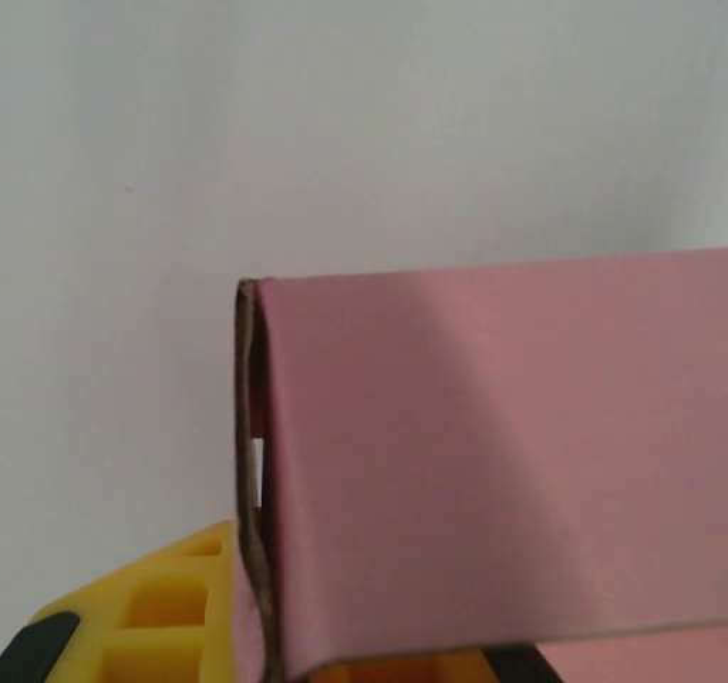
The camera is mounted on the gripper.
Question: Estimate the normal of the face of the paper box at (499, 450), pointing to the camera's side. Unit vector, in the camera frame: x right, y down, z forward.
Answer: (0.18, -0.54, -0.82)

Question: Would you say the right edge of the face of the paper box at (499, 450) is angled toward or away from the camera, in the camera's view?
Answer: Away

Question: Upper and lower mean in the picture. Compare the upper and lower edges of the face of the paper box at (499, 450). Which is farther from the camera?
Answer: Upper

